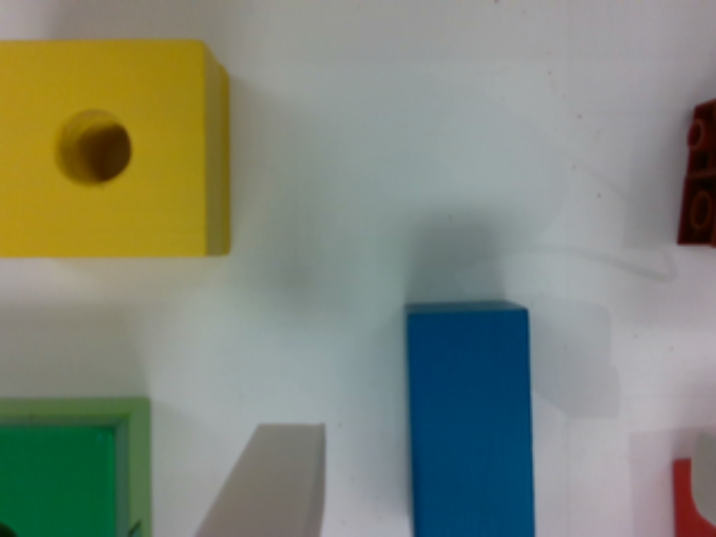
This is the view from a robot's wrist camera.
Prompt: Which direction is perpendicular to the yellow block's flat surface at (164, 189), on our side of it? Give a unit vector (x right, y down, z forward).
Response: x=0.03, y=0.05, z=-1.00

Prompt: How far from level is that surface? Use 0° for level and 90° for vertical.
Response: 1°

